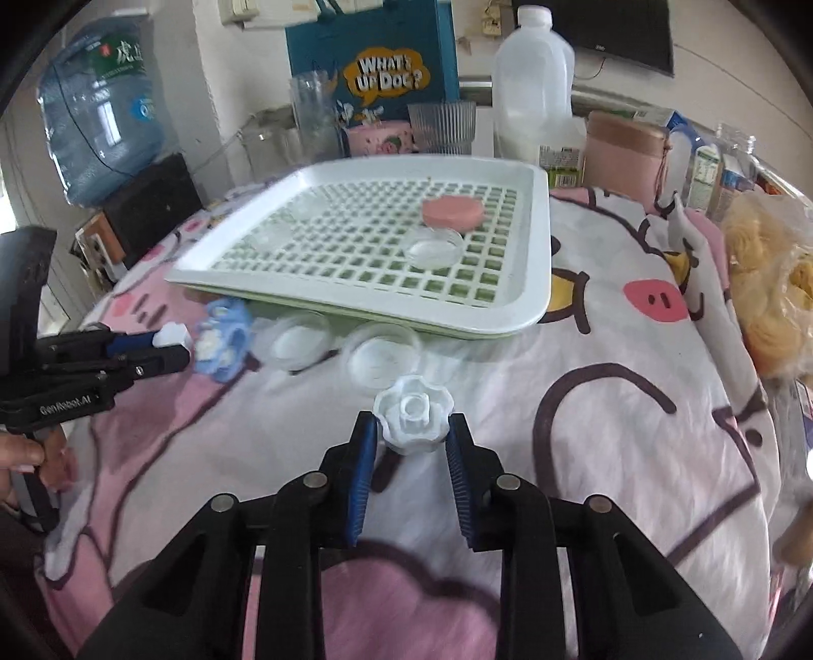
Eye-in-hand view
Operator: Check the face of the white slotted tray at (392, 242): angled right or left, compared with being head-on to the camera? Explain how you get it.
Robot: Normal (right, down, forward): [-0.12, -0.68, -0.72]
Result: left
